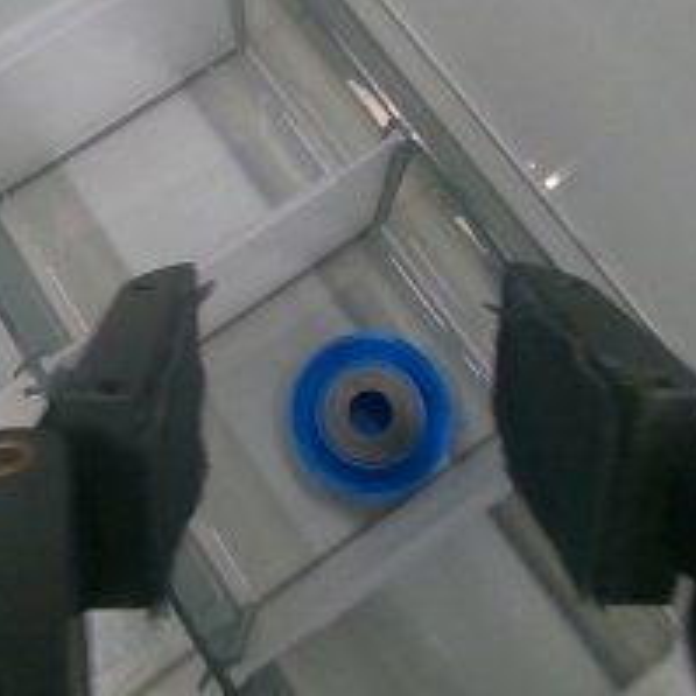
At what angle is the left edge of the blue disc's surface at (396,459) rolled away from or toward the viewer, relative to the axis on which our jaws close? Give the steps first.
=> Normal (right, down, forward): (0.07, -0.09, -0.99)
Line between the fingertips: (1.00, 0.00, 0.09)
Result: 1 degree away from the viewer
